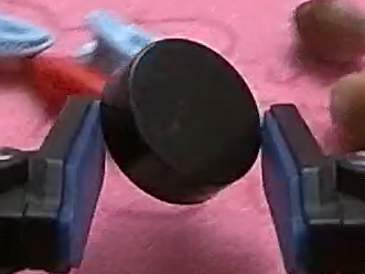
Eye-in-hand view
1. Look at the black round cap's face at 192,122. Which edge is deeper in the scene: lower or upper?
upper
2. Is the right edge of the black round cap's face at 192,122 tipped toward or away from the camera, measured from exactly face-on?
away
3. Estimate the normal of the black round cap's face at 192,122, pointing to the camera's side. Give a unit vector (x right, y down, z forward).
[0.47, -0.28, -0.84]
